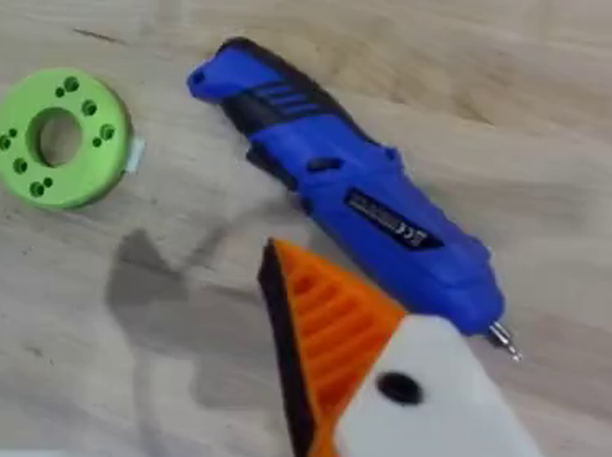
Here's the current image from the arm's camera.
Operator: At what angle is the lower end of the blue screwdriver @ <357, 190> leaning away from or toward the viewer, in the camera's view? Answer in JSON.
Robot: {"direction": "away", "degrees": 3}
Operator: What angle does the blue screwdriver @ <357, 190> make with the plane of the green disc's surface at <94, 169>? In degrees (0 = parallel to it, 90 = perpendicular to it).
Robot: 0°.
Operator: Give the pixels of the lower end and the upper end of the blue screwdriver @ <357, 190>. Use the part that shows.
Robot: <522, 356> and <216, 48>
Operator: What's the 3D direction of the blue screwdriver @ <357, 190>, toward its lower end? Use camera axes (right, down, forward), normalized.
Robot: [0.67, 0.74, 0.04]
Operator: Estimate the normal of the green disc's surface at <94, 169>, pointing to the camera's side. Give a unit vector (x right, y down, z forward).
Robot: [0.07, -0.01, -1.00]
